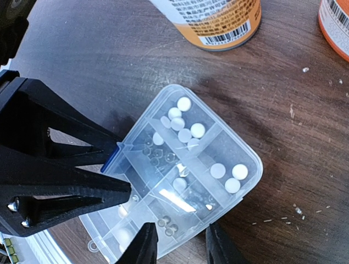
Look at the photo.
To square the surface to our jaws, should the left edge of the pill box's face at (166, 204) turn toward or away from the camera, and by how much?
Turn it toward the camera by 23°.

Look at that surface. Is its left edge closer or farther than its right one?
Farther.

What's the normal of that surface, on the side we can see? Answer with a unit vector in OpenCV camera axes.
[-0.42, -0.03, -0.91]

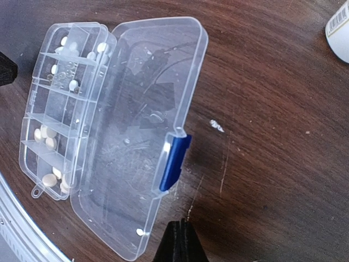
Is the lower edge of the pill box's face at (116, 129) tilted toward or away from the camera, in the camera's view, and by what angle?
Away by 2°.

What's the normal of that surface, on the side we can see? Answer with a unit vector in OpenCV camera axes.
[-0.20, 0.04, -0.98]

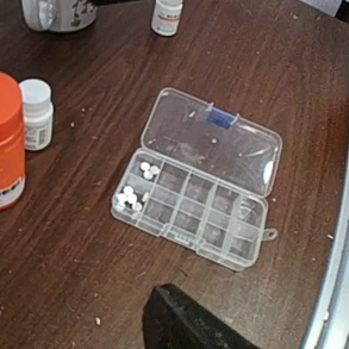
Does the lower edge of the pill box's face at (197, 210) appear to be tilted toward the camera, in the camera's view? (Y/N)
Y

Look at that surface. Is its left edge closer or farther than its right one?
Closer.

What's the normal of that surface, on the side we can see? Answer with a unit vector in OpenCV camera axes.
[0.24, -0.63, -0.74]

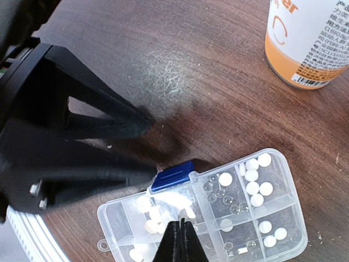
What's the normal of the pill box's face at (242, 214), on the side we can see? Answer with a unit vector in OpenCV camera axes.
[-0.35, -0.13, -0.93]

